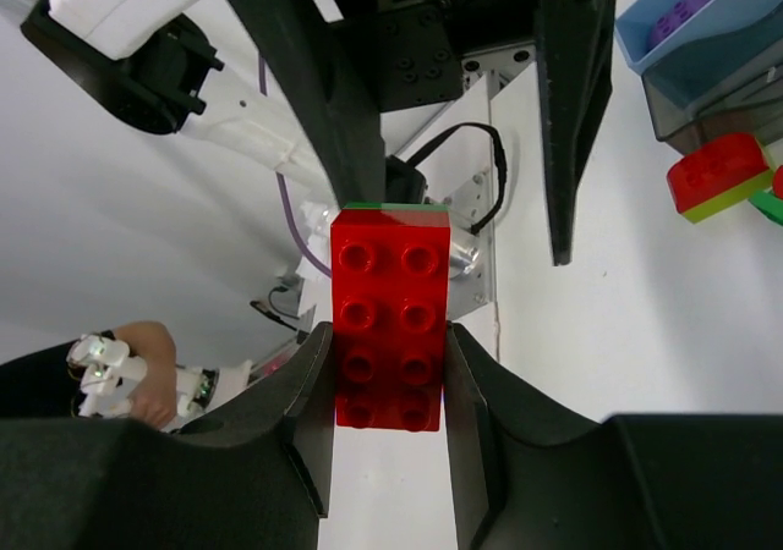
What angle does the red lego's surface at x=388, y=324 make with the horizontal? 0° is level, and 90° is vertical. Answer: 67 degrees.
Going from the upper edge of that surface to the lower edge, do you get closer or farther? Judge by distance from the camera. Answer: Farther.
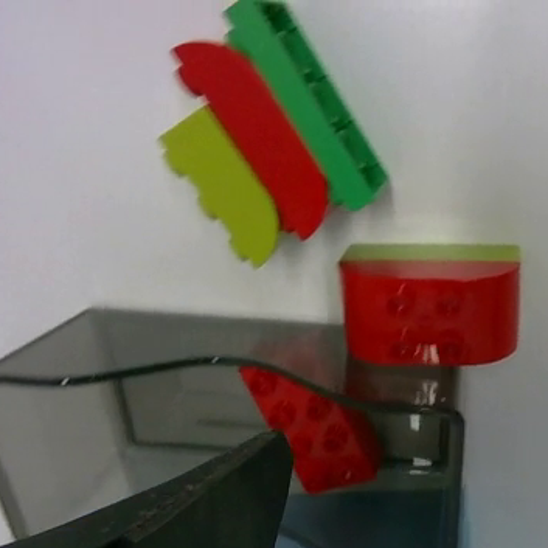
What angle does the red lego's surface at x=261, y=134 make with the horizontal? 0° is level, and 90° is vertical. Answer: 1 degree.
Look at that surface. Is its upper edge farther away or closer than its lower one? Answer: Closer.
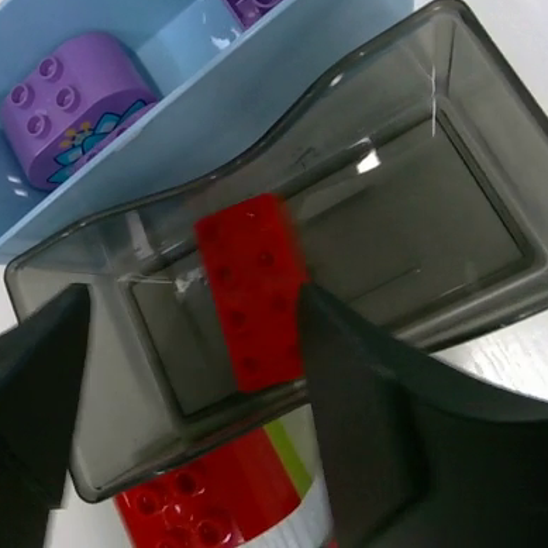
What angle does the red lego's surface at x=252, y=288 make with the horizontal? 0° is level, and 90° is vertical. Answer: 8 degrees.
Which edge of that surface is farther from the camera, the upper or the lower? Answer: The upper edge.
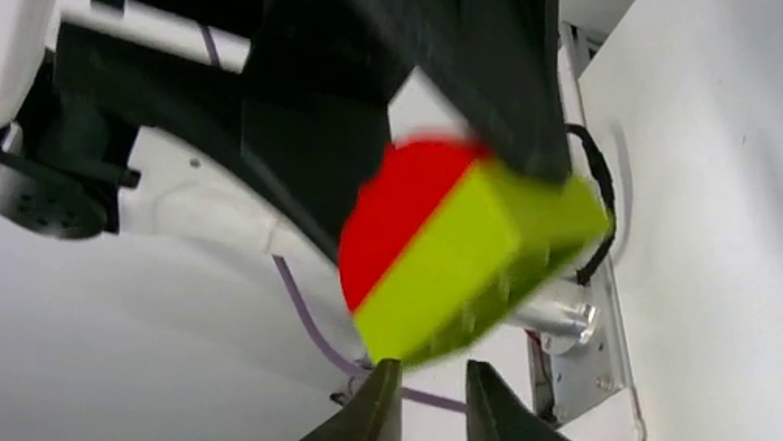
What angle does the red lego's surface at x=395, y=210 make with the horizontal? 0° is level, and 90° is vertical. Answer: 26 degrees.
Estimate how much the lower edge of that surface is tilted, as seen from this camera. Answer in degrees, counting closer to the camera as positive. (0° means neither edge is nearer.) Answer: -1
